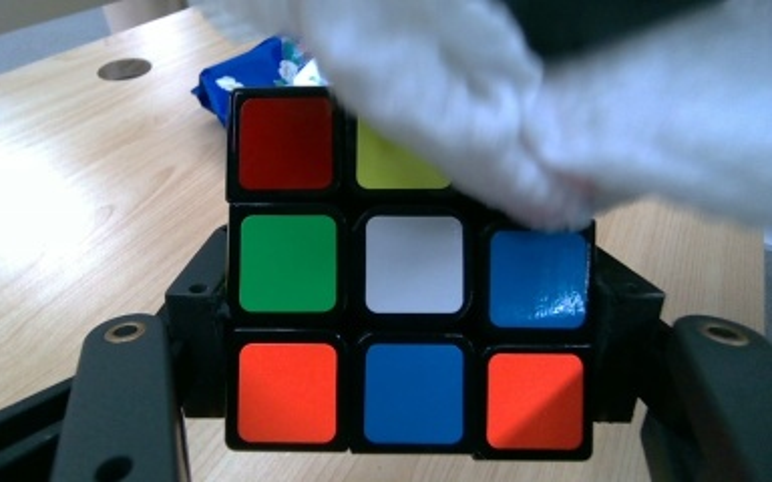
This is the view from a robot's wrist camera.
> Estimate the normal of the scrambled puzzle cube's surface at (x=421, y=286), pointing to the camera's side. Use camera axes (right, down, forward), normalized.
x=0.07, y=0.01, z=-1.00
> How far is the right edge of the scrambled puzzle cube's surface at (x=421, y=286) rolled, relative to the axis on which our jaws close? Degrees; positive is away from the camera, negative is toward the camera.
-1
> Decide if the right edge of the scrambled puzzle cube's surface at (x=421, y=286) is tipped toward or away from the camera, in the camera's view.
Away from the camera.
